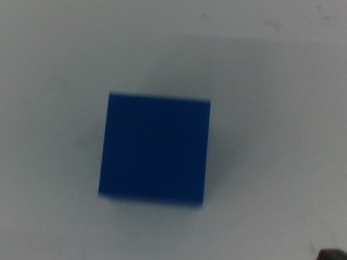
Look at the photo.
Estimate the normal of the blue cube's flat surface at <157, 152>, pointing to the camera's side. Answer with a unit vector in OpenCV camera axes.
[0.02, -0.23, -0.97]
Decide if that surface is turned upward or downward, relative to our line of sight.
Up.
